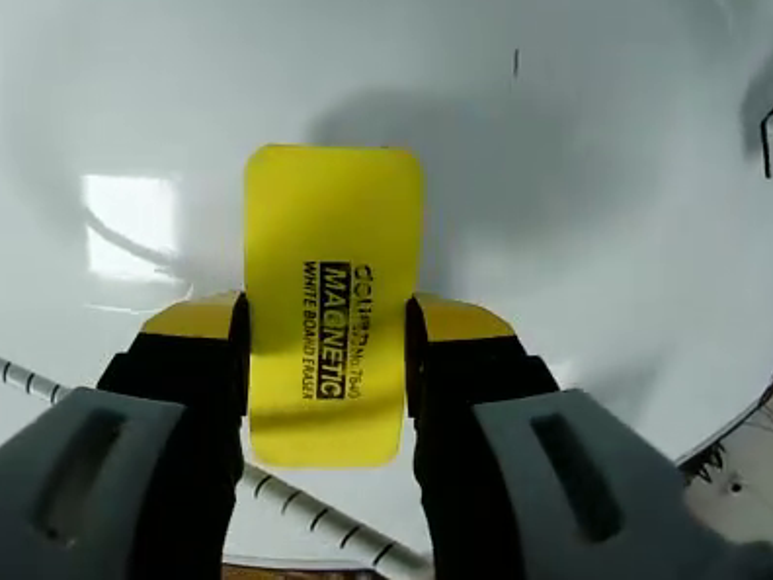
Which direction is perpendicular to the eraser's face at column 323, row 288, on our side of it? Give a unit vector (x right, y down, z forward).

(0.17, 0.23, -0.96)

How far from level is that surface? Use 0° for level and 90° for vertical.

9°

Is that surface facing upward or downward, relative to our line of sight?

down

